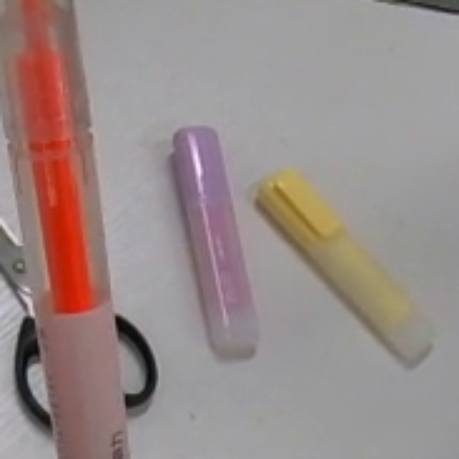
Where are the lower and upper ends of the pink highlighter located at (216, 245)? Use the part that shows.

(239, 358) and (191, 127)

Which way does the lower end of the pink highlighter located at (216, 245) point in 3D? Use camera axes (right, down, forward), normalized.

[0.20, 0.92, -0.34]

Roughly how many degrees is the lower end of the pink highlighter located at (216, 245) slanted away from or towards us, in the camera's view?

19° towards us

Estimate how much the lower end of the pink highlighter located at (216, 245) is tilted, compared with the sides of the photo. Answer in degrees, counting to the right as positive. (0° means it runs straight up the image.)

12

